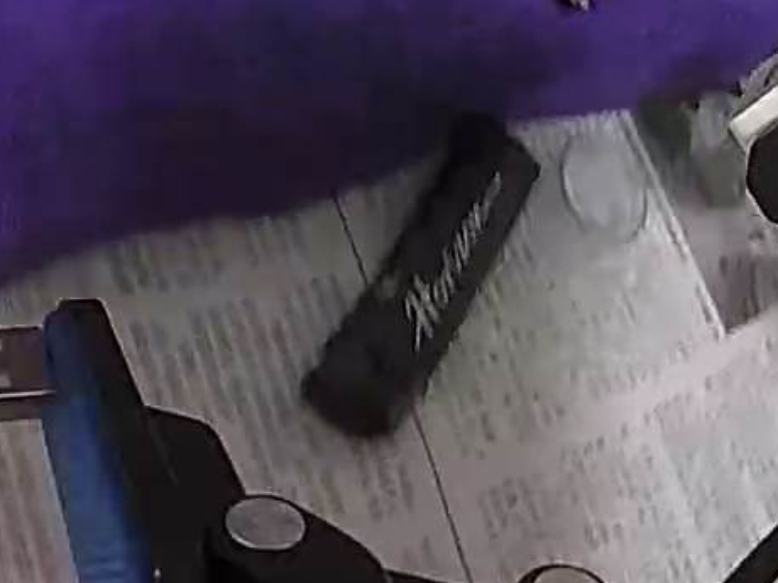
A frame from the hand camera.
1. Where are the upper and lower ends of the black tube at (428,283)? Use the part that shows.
(509,131) and (338,430)
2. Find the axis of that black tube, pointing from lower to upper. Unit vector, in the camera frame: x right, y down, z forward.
(0.44, -0.72, 0.54)
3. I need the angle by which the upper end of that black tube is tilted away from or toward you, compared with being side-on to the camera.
away from me by 35 degrees
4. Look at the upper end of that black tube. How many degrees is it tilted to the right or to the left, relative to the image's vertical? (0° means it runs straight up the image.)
to the right by 30 degrees
